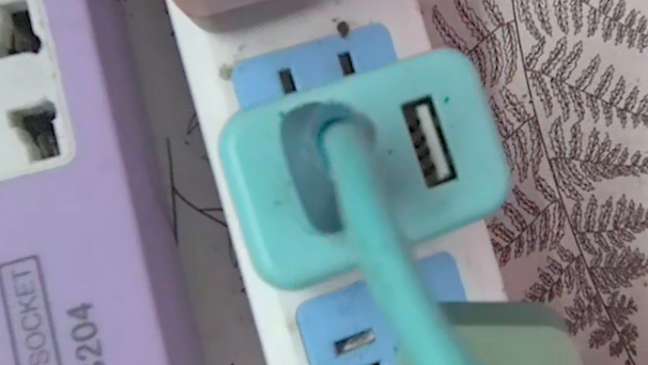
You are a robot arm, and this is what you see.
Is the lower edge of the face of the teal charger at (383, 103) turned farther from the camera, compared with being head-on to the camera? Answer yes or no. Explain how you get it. Normal (right, down, forward): (0.01, -0.10, -0.99)
Result: No
